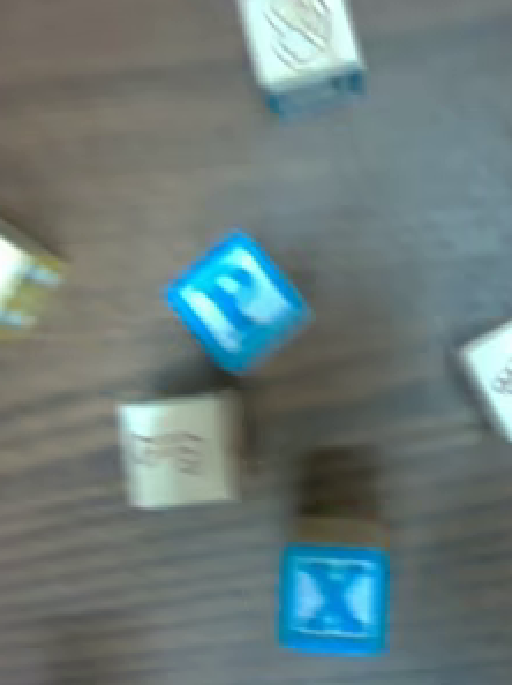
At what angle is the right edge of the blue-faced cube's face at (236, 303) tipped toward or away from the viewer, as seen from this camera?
Toward by 9 deg

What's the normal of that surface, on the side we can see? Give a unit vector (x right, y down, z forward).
[-0.14, 0.02, -0.99]

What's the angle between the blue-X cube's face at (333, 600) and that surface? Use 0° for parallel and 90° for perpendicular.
2 deg

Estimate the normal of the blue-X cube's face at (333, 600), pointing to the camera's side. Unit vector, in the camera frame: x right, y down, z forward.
[-0.16, 0.04, -0.99]

